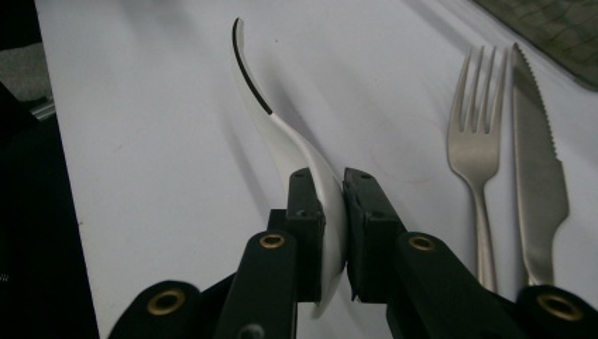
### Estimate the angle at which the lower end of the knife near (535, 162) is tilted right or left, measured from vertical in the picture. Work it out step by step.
Ends: lower (547, 286); upper (523, 42)
Result: 6 degrees right

